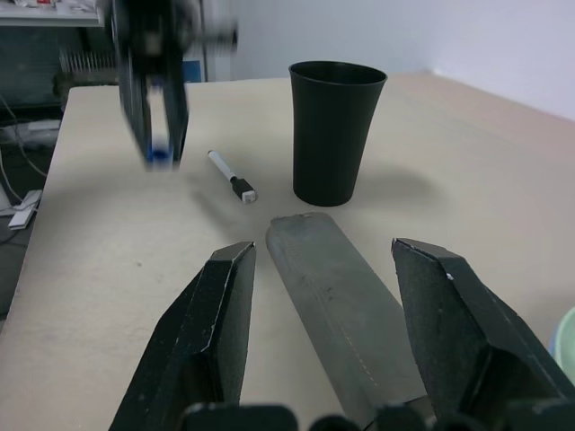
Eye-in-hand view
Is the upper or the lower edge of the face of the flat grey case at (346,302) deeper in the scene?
The upper edge
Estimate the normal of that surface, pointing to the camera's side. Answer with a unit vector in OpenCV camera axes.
(0.04, -0.83, -0.55)
